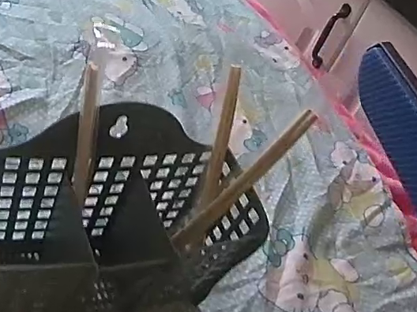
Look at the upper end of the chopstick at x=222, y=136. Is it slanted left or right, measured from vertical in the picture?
Right.
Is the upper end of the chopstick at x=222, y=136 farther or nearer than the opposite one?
Nearer.
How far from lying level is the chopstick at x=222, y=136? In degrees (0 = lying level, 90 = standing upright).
57 degrees.
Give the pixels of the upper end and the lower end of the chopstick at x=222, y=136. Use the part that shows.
x=237, y=65 and x=205, y=207
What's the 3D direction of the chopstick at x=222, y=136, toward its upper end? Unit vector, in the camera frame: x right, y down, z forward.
[0.20, -0.95, -0.24]
